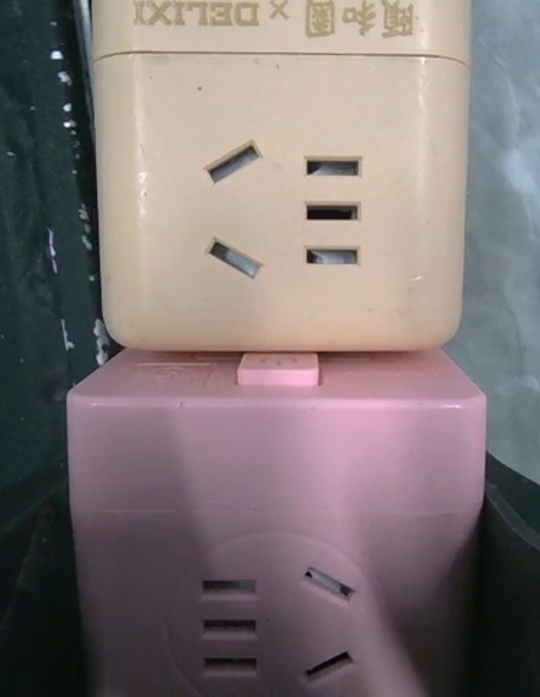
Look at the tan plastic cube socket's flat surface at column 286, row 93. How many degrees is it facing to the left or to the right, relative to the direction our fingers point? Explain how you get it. Normal (right, down, forward): x=-0.07, y=0.14, z=-0.99
Fingers: x=0.05, y=-0.77, z=0.64
Result: right by 1 degree
